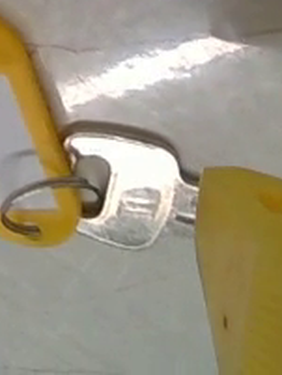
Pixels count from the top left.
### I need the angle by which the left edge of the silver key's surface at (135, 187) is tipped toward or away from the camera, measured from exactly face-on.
Away from the camera by 11°.

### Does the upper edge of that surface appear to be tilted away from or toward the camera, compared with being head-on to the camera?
Toward the camera.

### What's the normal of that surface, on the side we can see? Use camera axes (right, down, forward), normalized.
[-0.13, 0.72, -0.68]

